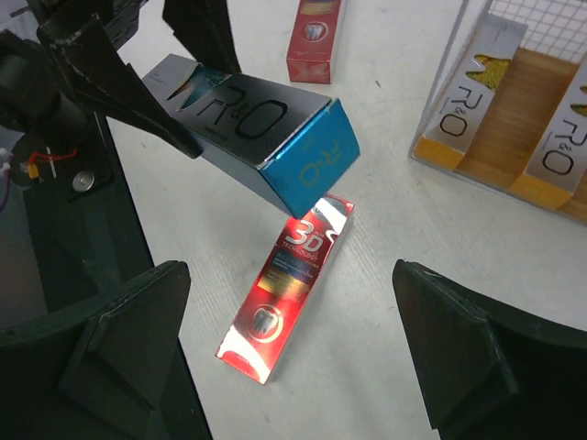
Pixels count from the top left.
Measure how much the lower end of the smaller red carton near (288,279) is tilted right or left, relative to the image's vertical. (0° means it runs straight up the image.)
30° left
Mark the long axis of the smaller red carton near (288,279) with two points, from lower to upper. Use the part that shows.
(236,368) and (337,196)
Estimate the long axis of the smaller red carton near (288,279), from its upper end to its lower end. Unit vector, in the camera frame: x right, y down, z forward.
x=-0.50, y=0.83, z=-0.22
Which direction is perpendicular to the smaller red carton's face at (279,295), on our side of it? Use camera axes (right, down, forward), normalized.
x=-0.13, y=-0.33, z=-0.93
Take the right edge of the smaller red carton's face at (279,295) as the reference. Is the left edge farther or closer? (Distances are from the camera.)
Farther
